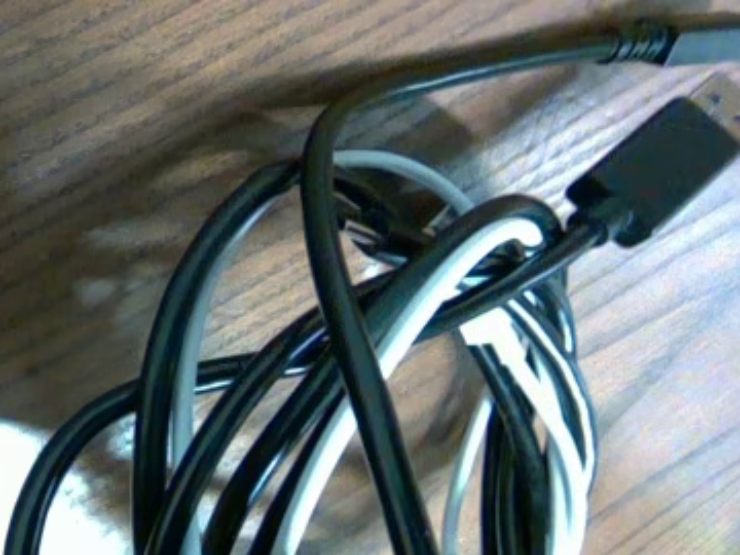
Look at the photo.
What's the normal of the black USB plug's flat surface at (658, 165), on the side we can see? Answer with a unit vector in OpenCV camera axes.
(0.41, -0.26, -0.88)

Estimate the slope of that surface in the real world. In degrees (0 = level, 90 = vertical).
37°.

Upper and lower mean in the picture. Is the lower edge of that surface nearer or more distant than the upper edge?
Nearer.

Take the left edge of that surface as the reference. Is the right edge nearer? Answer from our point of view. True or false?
False.

